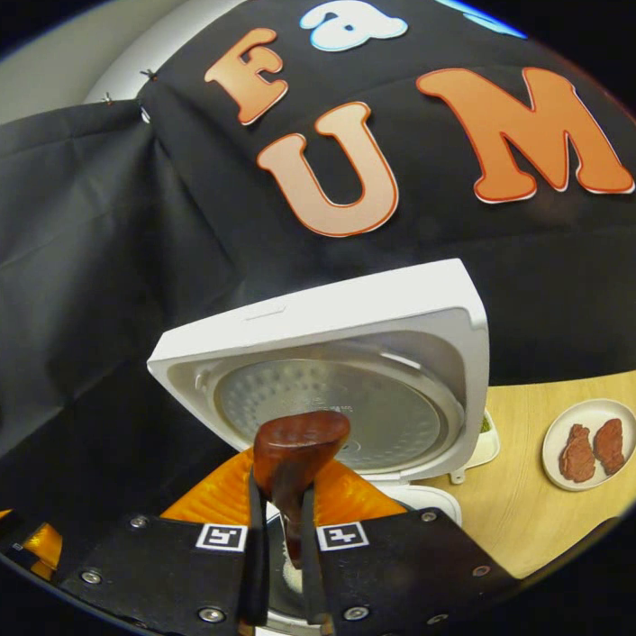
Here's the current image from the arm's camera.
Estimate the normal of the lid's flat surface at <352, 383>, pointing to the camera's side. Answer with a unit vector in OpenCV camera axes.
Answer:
x=-0.25, y=0.57, z=-0.78
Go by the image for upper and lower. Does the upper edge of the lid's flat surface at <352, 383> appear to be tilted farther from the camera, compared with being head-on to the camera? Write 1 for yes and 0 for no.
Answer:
0
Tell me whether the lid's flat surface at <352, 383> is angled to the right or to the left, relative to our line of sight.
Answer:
Left
